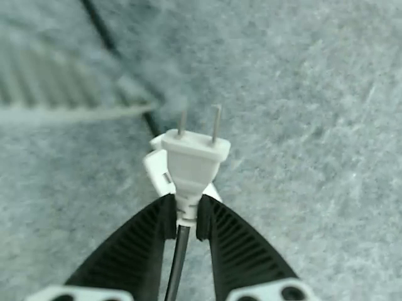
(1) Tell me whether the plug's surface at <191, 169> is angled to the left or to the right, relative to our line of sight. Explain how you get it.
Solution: Normal (right, down, forward): (-0.22, 0.52, -0.83)
Result: Left.
